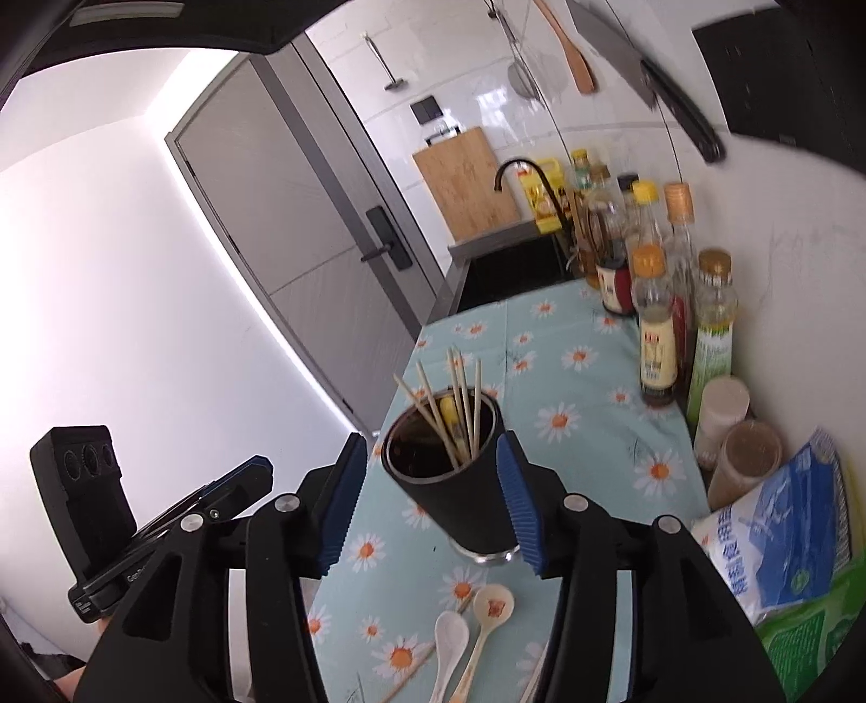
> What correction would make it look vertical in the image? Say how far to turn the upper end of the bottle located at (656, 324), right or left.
Turn it right by 4°
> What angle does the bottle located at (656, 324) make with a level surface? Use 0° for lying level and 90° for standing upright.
85°
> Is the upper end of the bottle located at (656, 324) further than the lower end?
No
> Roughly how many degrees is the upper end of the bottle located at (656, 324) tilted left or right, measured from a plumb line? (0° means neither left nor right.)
Right by 1°
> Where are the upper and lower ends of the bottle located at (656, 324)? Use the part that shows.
(646, 244) and (657, 406)
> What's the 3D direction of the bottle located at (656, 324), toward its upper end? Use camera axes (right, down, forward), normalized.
(-0.38, -0.82, -0.43)
